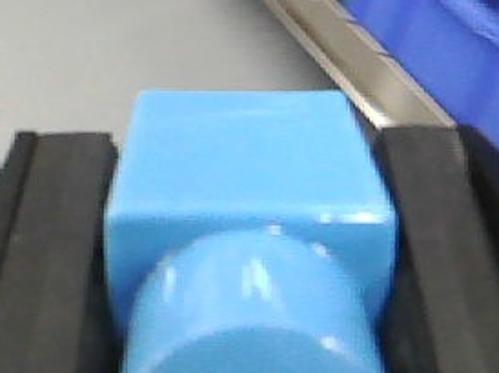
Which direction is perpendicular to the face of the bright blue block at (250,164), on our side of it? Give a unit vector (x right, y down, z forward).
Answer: x=0.04, y=-0.82, z=-0.56
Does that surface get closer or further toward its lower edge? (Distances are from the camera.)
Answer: Closer.
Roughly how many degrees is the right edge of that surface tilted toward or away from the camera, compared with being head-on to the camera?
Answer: 5° away from the camera.
